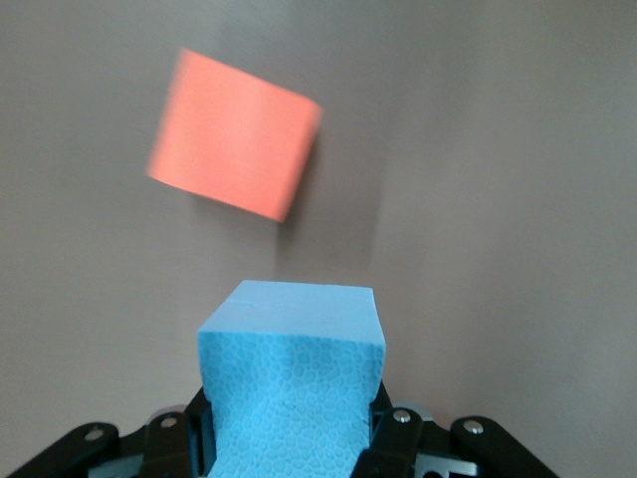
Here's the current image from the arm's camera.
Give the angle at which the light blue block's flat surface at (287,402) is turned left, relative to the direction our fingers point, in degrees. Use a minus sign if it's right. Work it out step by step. Normal (right, down, forward): x=-0.04, y=0.11, z=-0.99
Fingers: x=0.00, y=-0.11, z=0.99
Result: 2
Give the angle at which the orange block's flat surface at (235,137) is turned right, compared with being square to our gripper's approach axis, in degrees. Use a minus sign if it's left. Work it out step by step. Normal (right, down, forward): x=0.09, y=0.22, z=-0.97
Fingers: x=0.00, y=-0.11, z=0.99
Result: 5
